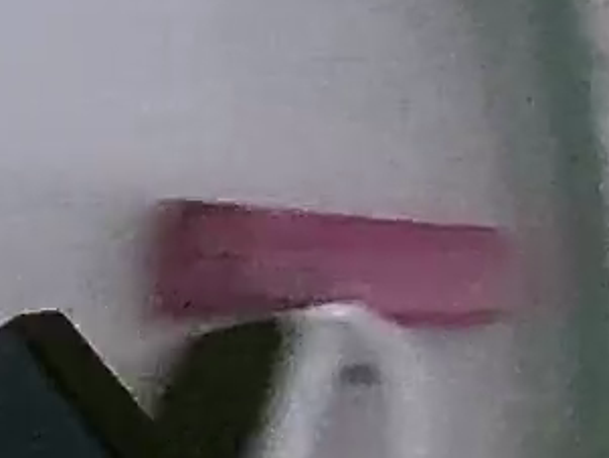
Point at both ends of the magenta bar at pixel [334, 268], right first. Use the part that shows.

[520, 276] and [145, 255]

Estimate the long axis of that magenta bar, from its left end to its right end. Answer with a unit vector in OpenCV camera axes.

(0.82, 0.08, 0.56)

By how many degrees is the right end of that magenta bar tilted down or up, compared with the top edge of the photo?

3° down.

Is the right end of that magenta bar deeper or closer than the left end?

Deeper.

